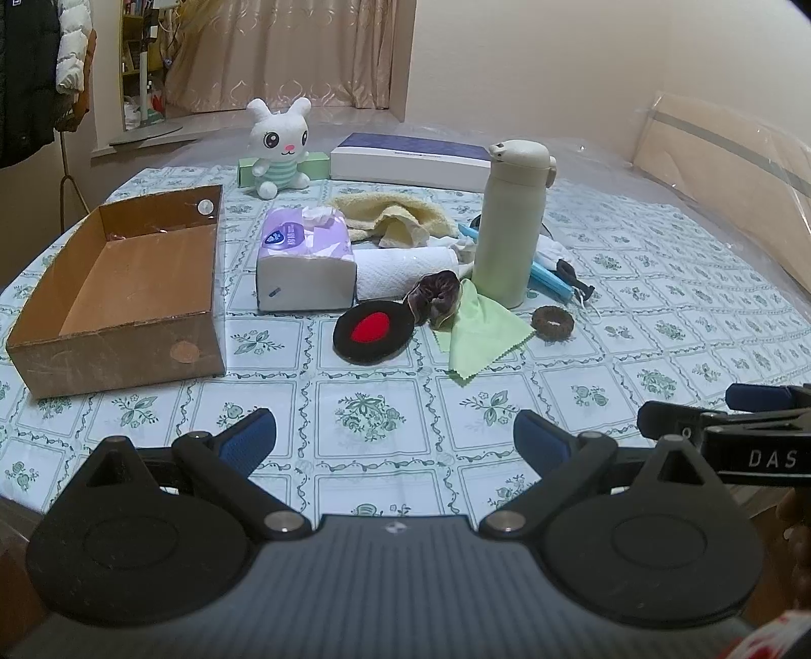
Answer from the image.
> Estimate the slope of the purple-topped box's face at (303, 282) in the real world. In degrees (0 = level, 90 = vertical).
86 degrees
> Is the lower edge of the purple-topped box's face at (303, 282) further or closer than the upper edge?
Further
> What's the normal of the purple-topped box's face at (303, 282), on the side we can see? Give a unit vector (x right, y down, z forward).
x=0.23, y=0.59, z=-0.77
